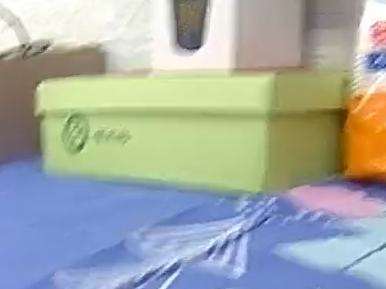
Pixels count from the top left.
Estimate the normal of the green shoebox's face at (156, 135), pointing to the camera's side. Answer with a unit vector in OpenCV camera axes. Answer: (-0.70, 0.12, -0.71)
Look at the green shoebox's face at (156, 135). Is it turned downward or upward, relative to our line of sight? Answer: downward
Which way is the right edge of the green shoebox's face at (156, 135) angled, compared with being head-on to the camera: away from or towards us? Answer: towards us
